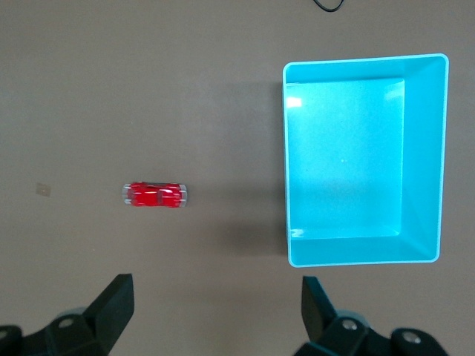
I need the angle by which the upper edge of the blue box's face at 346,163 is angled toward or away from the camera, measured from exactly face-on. 5° toward.
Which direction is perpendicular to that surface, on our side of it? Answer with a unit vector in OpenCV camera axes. x=-0.05, y=0.13, z=-0.99
